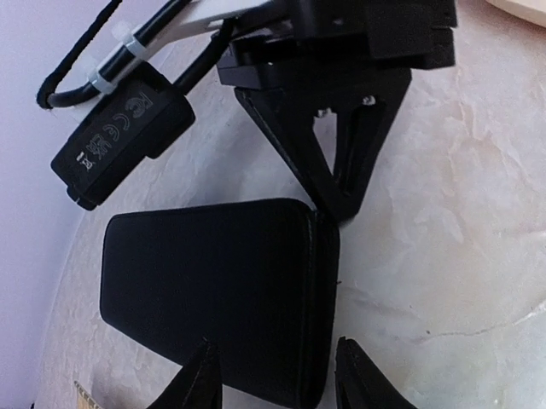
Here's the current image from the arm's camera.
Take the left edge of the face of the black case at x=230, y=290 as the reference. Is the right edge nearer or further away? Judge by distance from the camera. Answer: nearer
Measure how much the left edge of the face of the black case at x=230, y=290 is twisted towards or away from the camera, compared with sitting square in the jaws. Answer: away from the camera by 35 degrees
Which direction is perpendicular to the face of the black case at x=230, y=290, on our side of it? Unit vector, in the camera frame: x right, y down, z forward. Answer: (-0.58, -0.21, -0.79)
